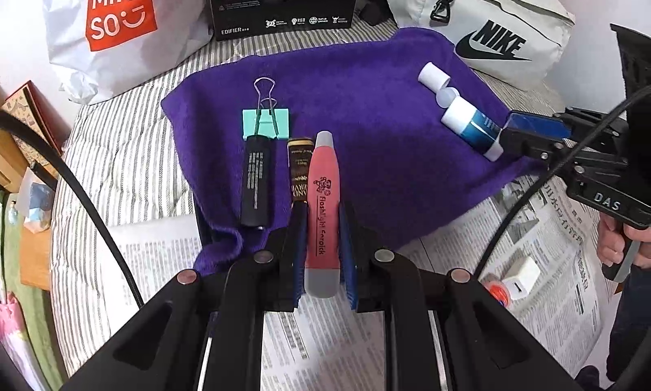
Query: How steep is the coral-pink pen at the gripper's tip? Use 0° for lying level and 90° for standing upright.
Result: 8°.
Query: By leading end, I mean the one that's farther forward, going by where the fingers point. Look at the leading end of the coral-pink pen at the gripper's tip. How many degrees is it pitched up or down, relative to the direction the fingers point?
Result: 47° up.
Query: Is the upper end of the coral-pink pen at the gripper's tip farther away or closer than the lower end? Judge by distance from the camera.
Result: Farther away.
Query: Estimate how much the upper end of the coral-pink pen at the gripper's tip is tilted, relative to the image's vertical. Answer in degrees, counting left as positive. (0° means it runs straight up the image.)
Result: -1
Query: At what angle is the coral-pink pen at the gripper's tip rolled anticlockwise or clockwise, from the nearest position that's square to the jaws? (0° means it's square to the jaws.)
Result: 1° clockwise.
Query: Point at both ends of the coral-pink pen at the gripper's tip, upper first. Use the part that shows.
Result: (324, 131) and (321, 297)
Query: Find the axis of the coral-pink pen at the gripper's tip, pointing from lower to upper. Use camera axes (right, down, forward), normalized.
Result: (0.01, -0.96, 0.27)
